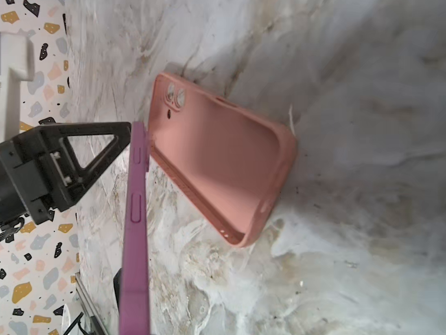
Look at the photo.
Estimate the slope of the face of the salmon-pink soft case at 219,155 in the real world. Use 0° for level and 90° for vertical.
1 degree
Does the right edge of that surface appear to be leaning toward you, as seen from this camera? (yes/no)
Yes
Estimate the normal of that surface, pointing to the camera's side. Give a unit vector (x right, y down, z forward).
x=-0.76, y=0.02, z=-0.65
